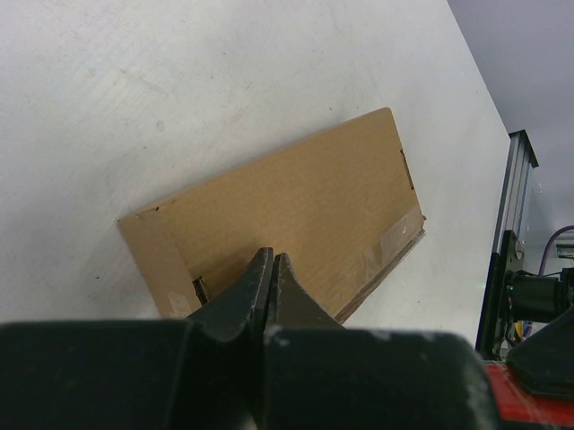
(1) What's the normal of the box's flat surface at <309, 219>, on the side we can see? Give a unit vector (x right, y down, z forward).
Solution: x=0.68, y=-0.08, z=-0.73
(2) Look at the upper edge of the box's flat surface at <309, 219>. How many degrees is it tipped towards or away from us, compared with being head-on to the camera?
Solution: 6 deg away from us
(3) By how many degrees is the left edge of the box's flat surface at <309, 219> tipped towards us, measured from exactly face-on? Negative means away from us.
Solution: 46
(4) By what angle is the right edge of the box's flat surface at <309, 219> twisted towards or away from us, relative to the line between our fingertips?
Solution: 43 deg away from us
